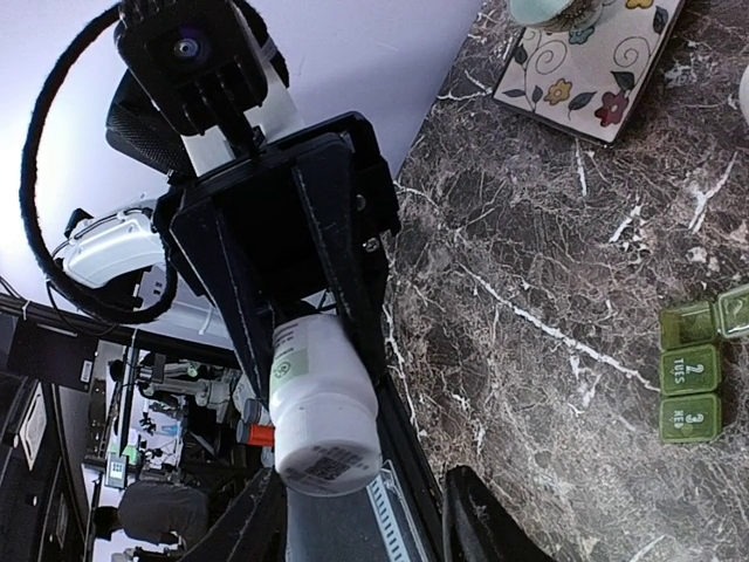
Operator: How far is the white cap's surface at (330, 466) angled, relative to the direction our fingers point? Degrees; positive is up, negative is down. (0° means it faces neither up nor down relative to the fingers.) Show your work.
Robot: Normal (right, down, forward): [0.19, 0.46, -0.87]
Fingers: [-0.02, -0.43, 0.90]
Result: -2
